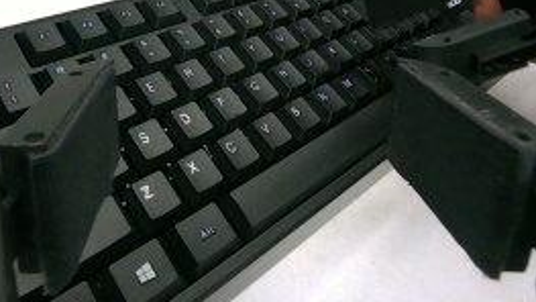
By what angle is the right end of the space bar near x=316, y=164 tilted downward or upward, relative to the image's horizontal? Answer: 34 degrees up
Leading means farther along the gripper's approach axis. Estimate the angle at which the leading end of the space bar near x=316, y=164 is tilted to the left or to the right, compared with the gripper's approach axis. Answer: 50 degrees right
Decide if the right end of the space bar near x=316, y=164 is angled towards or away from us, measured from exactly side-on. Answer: away
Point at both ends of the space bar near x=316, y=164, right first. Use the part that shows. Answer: x=401, y=106 and x=231, y=222
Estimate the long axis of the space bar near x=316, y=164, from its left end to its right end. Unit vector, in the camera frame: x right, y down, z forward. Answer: (0.70, -0.41, 0.59)
